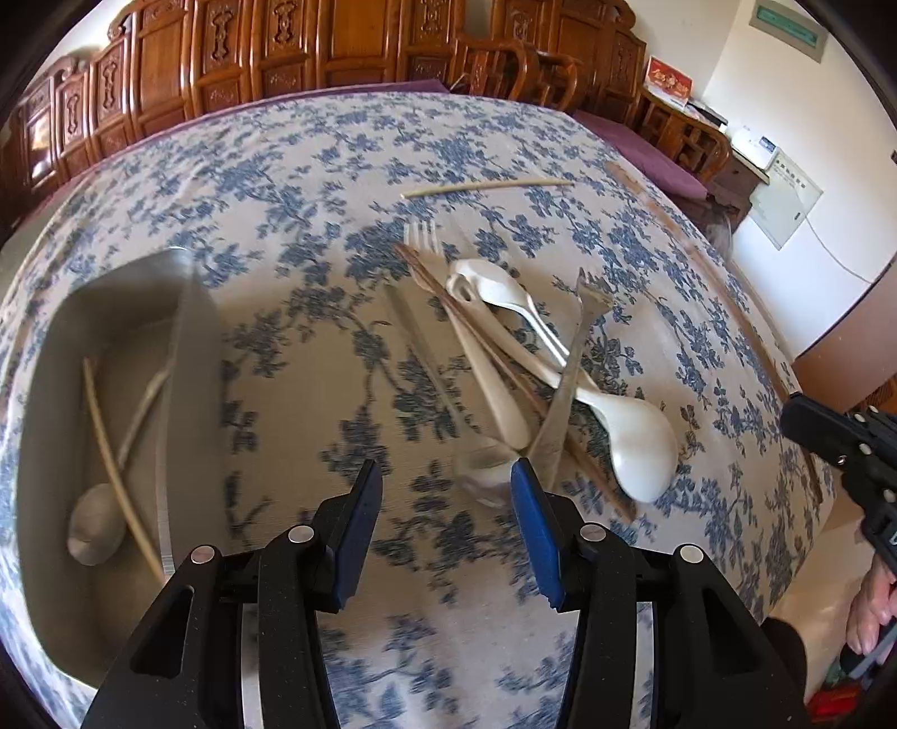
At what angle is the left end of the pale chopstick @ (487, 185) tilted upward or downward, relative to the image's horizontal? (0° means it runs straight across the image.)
down by 5°

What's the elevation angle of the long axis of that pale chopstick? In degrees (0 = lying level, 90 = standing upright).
0°

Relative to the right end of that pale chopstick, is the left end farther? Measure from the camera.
nope

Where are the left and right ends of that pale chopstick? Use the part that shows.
(401, 196) and (574, 182)

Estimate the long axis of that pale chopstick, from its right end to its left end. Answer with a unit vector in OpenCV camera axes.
[-0.87, 0.33, -0.36]

